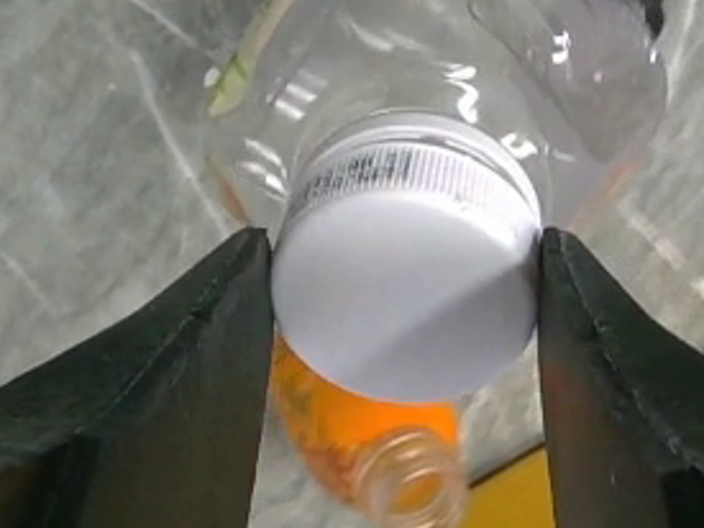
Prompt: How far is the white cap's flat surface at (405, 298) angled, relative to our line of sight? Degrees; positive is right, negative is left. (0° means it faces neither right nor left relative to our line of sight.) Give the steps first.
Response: Normal (right, down, forward): (-0.09, 0.53, -0.84)
Result: -3

